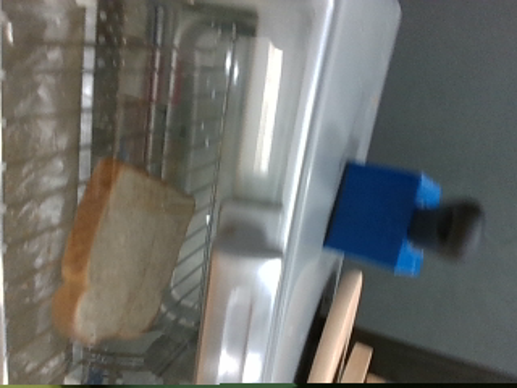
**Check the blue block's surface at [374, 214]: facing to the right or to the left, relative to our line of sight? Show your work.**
Normal (right, down, forward): [-0.48, -0.18, -0.86]
Result: to the left

